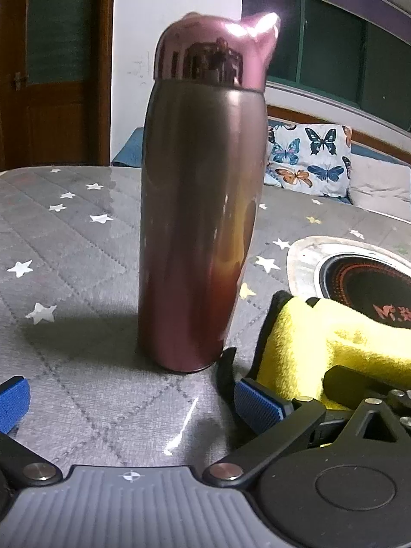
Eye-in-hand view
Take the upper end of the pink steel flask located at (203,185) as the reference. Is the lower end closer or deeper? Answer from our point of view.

Deeper.

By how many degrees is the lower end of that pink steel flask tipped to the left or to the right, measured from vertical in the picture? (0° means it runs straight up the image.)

Left by 7°.

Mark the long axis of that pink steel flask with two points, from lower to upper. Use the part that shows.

(172,372) and (220,3)

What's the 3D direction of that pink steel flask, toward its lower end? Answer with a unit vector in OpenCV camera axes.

x=-0.17, y=0.86, z=0.48

